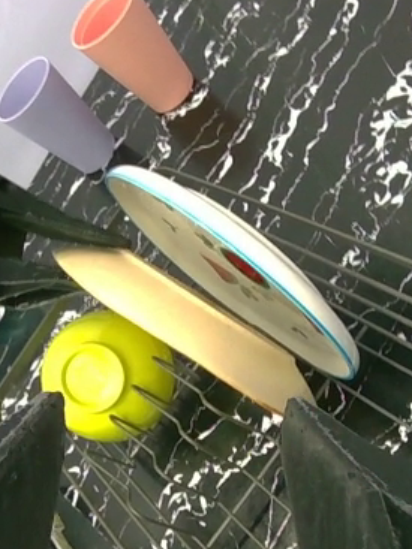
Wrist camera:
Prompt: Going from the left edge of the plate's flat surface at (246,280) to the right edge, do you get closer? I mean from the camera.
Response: yes

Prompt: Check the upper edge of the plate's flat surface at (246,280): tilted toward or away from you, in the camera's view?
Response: toward me

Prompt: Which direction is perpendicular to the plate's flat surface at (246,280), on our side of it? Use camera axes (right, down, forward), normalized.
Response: [-0.64, 0.74, -0.21]

